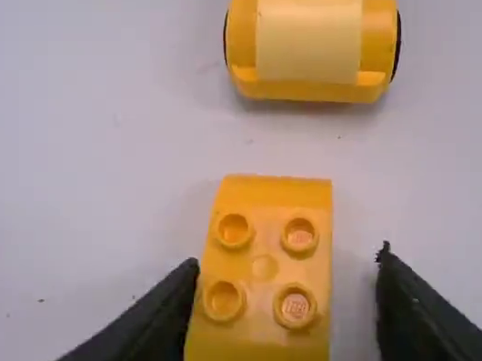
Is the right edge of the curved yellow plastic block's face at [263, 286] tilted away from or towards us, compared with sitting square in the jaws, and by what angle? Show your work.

Normal (right, down, forward): (-0.19, -0.39, -0.90)
Line between the fingertips: (0.99, 0.00, -0.14)
Result: 4 degrees towards

